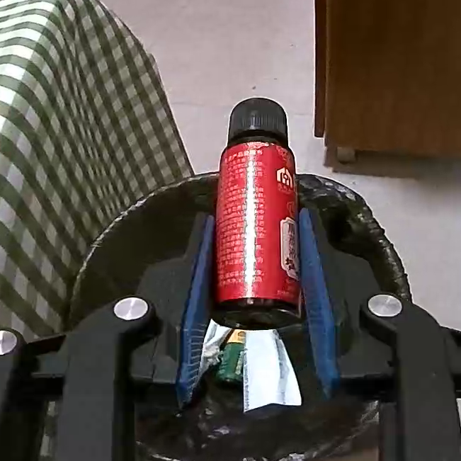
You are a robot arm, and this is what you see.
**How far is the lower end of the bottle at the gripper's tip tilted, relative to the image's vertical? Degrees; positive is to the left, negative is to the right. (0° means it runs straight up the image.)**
1

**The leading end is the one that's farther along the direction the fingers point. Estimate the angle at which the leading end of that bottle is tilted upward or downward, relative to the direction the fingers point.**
Upward by 31 deg.

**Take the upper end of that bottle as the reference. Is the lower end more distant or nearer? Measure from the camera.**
Nearer.

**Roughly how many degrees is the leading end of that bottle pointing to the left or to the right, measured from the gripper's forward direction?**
To the right by 1 deg.

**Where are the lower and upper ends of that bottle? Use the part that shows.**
(253, 329) and (258, 98)

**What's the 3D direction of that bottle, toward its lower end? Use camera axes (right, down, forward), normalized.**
(-0.05, 0.87, -0.49)

